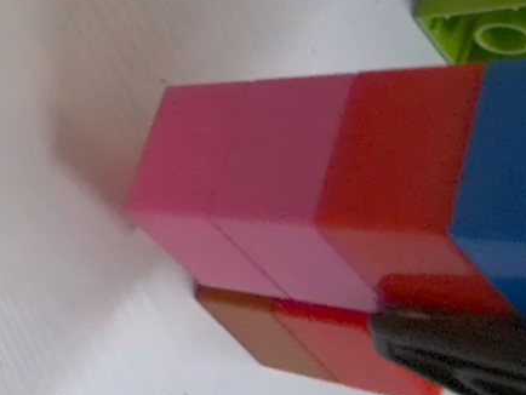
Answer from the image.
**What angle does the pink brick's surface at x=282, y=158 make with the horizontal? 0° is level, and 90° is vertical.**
86°

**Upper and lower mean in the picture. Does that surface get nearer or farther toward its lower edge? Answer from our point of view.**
Nearer

